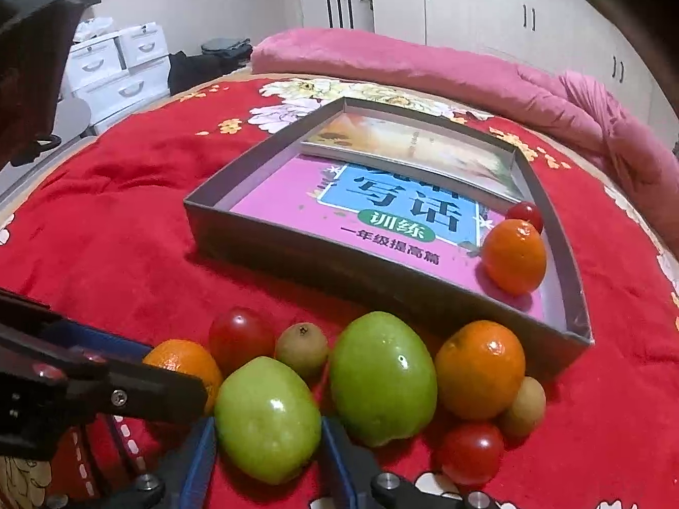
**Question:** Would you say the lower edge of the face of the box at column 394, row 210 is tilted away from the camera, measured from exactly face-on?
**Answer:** no

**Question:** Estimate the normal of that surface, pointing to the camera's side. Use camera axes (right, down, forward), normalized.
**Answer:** x=0.06, y=-0.73, z=-0.68

